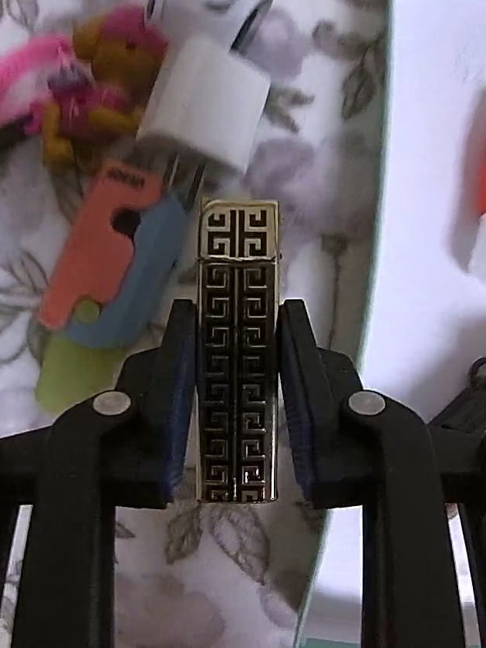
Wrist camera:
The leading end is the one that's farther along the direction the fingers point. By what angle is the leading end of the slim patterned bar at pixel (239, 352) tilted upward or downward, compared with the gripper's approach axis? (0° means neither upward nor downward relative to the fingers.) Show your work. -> Ends: upper (244, 200); lower (233, 502)
Axis, lower to upper (right, down, forward): [0.03, -1.00, -0.08]
Fingers: [-0.02, -0.52, 0.86]
Result: Up by 63 degrees.
